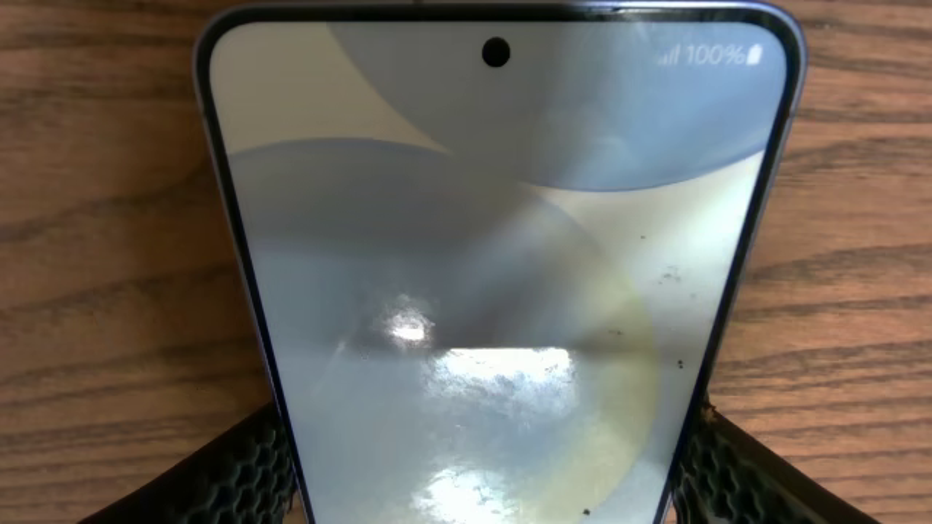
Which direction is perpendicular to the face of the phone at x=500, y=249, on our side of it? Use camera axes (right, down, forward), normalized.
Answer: [0.00, 0.46, -0.89]
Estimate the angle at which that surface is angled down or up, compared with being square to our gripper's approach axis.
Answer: 1 deg down.
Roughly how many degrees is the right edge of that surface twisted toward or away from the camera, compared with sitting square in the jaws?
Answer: 0 deg.
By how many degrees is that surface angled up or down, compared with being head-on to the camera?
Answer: 26 deg down.
